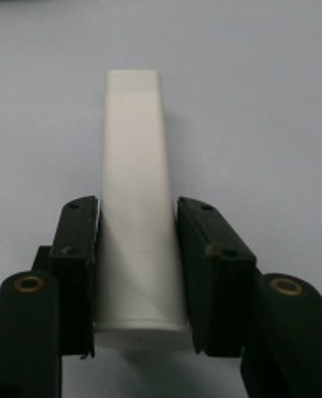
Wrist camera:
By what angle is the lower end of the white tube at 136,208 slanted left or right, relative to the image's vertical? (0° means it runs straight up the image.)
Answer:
right by 1 deg
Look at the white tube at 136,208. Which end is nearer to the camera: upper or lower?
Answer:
the lower end
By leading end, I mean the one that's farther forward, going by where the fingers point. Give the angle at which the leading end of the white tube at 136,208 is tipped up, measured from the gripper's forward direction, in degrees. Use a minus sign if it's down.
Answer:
45
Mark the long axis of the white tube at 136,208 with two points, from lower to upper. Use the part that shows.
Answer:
139,349 and 133,70
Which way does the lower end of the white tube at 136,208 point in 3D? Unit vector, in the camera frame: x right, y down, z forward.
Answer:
x=0.05, y=0.89, z=-0.45
